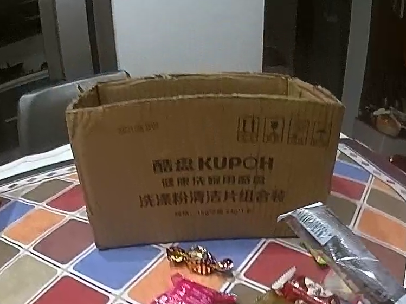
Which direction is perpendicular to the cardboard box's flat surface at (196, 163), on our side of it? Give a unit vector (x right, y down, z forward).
[0.08, 0.39, -0.92]
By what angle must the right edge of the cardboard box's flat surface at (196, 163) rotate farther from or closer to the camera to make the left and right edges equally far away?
turn it 4 degrees closer to the camera
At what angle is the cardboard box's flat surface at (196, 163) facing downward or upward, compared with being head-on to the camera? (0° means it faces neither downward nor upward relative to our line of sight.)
25 degrees down
